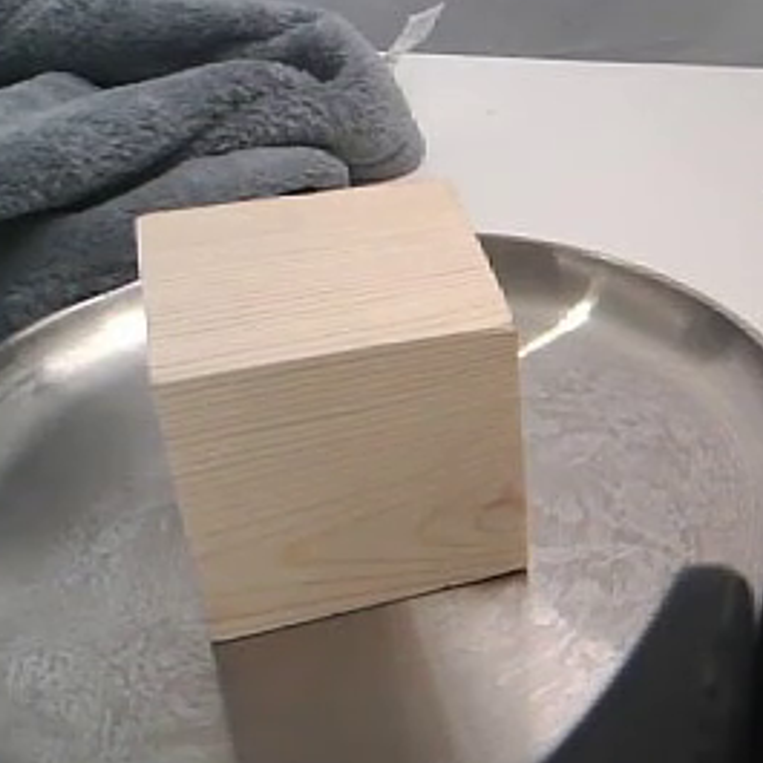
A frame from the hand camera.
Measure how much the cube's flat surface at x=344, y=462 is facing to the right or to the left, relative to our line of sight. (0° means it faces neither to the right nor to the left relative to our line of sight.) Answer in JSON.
{"direction": "right", "degrees": 12}

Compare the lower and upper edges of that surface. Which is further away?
Lower.

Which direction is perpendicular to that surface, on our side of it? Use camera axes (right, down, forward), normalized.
[0.19, 0.56, -0.81]

